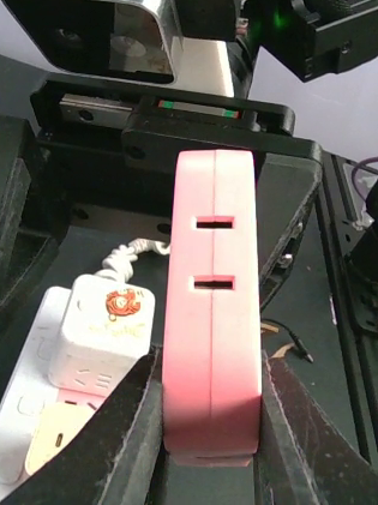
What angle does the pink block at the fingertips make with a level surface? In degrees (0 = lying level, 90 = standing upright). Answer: 19 degrees
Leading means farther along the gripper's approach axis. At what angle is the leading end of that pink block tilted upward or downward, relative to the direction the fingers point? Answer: up by 33 degrees
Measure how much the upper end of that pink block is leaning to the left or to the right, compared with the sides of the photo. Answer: 0 degrees
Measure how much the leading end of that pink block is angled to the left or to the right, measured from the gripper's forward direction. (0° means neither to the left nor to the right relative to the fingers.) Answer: 0 degrees
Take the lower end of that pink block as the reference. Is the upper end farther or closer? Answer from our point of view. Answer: farther
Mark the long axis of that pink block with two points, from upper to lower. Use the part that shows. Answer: 213,150 and 212,465
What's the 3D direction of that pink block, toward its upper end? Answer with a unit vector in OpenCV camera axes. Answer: (0.03, -0.89, 0.46)
